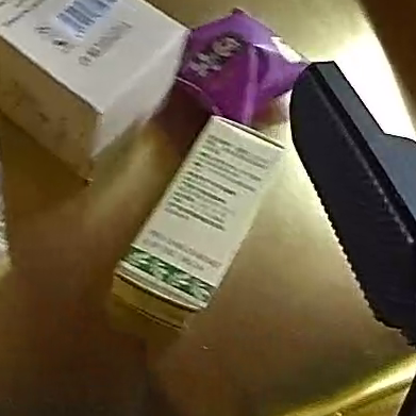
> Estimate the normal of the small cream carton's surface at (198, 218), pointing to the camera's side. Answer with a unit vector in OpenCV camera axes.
(0.20, -0.41, -0.89)
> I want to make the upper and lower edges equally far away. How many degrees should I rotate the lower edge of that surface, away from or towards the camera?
Turn it 24 deg away from the camera.
